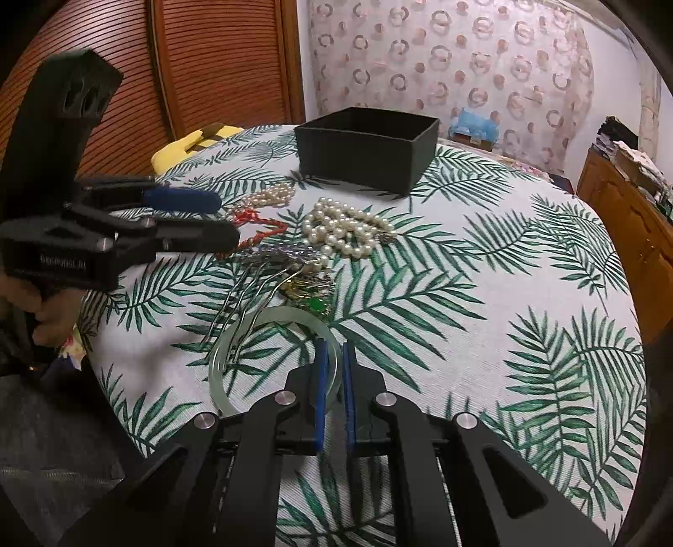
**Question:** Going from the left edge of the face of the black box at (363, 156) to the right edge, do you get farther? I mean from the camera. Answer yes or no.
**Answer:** no

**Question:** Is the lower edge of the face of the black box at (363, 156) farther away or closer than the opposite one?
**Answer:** farther away

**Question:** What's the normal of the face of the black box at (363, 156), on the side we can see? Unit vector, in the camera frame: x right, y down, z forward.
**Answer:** x=-0.50, y=0.66, z=-0.56

